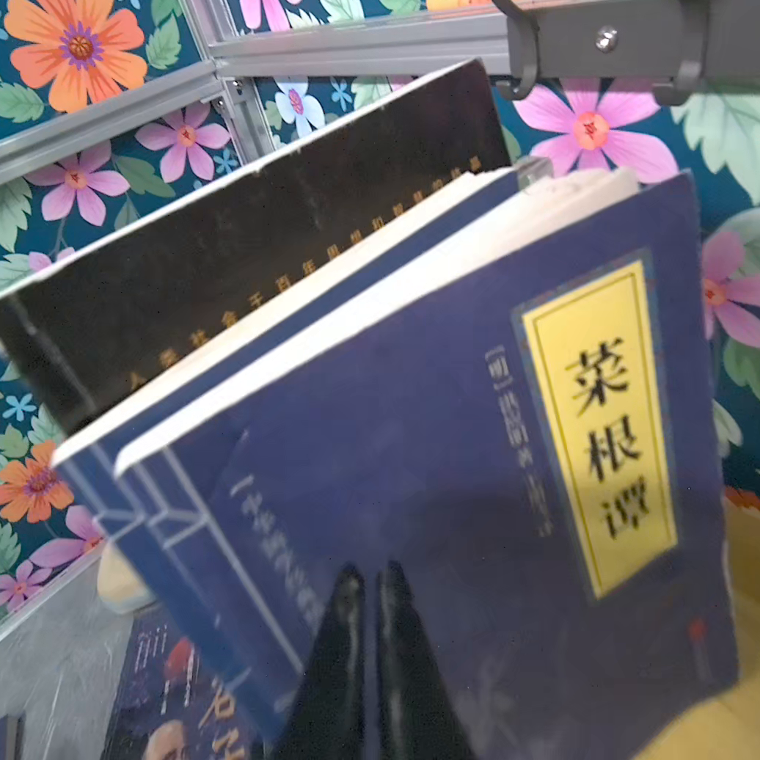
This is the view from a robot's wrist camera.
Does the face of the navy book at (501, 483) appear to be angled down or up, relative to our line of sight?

down

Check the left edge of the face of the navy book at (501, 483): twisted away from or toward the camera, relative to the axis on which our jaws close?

toward

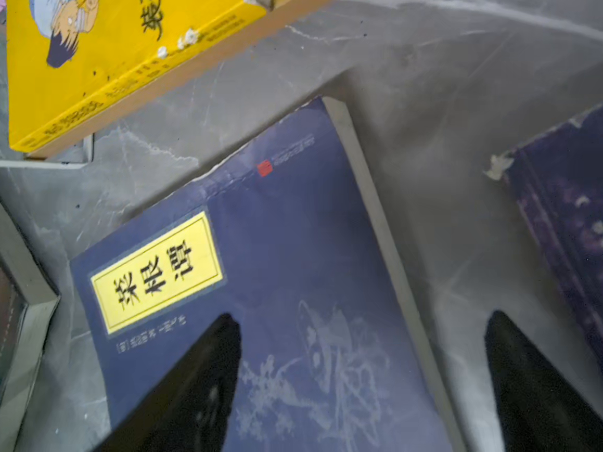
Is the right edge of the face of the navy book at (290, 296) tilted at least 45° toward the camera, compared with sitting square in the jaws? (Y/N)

N

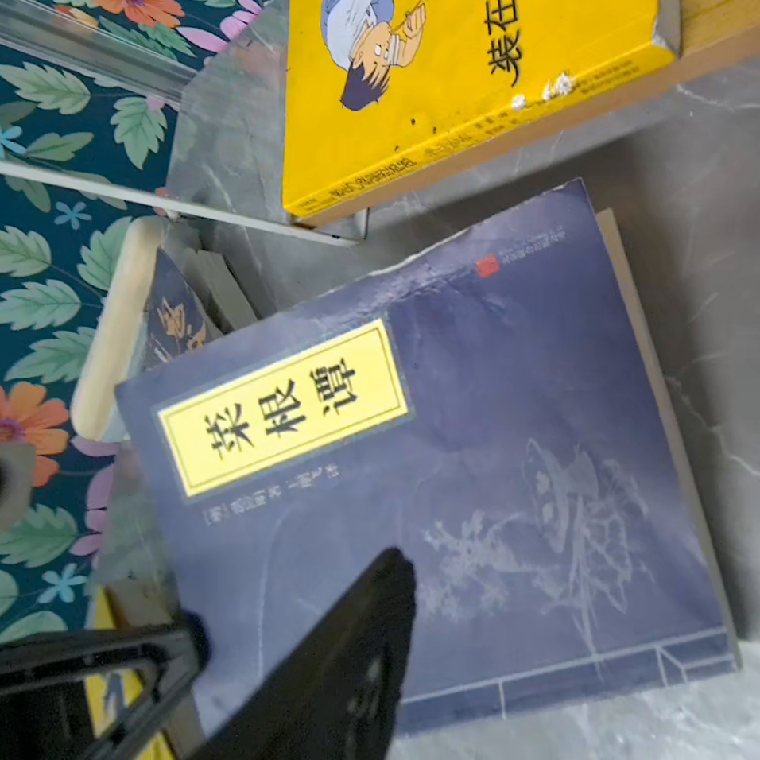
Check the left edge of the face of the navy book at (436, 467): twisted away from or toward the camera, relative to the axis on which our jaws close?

away

